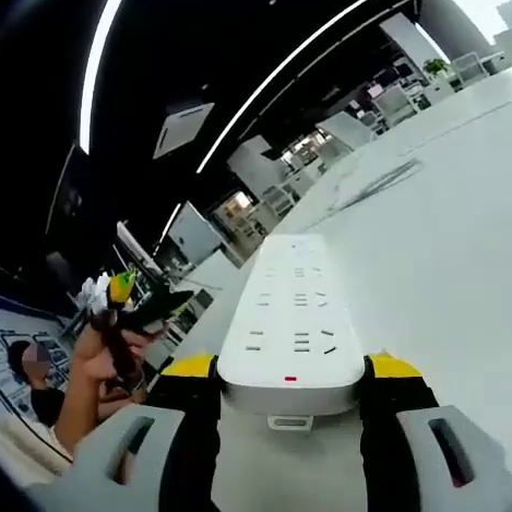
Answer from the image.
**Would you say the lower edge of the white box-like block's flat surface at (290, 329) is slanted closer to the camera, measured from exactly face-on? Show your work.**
Normal (right, down, forward): (-0.06, -0.94, -0.34)
Result: Yes

